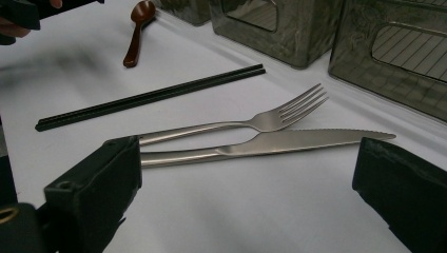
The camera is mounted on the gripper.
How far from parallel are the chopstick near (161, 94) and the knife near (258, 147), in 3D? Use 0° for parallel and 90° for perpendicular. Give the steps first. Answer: Ends: left (34, 127); right (264, 68)
Axis, right to left (right, down, forward): x=-0.97, y=0.25, z=-0.04
Other ends: right (394, 128); left (141, 163)
Other axis, left to right: x=0.99, y=-0.15, z=-0.07
Result: 9 degrees
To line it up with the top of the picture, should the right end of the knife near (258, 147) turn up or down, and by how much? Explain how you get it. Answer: Ends: right (394, 128); left (141, 163)
Result: turn it 8 degrees down
